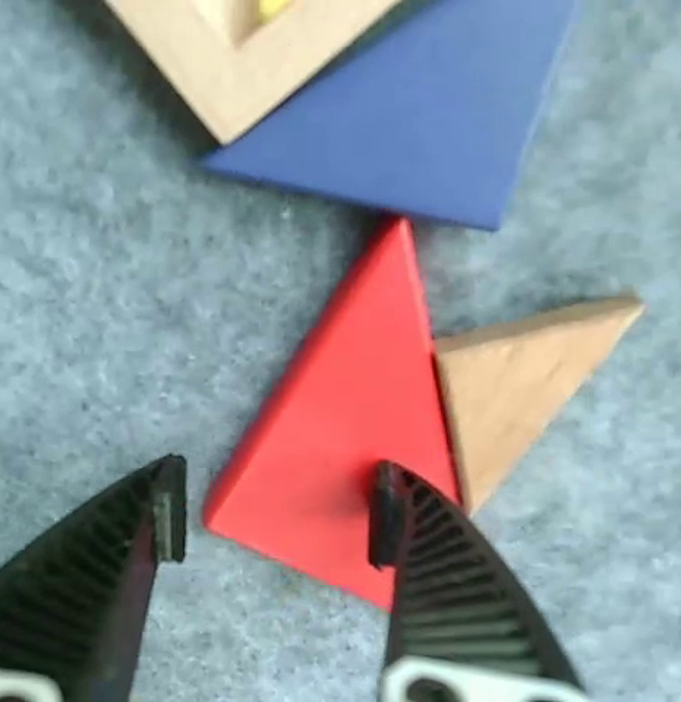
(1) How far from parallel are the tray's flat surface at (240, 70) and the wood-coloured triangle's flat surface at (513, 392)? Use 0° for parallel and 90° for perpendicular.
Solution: 0 deg
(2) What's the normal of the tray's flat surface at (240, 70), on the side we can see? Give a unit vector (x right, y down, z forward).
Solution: x=0.10, y=0.47, z=-0.88
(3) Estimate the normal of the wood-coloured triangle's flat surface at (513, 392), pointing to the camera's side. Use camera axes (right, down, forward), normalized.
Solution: x=0.11, y=0.47, z=-0.88
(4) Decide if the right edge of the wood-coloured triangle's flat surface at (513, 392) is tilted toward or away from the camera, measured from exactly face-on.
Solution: away
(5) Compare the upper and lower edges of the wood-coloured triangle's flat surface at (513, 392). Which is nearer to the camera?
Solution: upper
